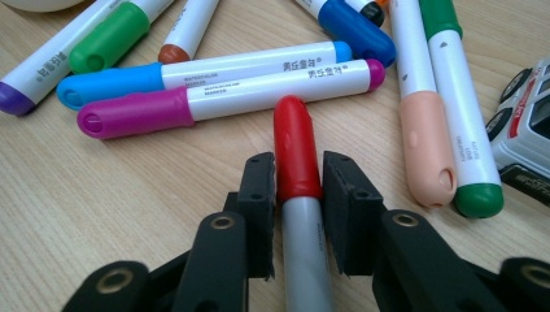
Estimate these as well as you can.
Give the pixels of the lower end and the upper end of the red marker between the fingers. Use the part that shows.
[311, 311] and [288, 96]
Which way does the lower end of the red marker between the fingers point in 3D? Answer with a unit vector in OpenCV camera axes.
(0.06, 0.88, -0.47)
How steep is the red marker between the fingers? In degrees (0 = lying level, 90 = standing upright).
0°
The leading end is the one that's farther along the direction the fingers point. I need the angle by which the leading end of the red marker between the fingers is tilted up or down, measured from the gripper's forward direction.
up by 44°
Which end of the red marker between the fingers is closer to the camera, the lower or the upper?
the lower end
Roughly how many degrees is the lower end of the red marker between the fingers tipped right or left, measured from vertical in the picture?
right by 6°
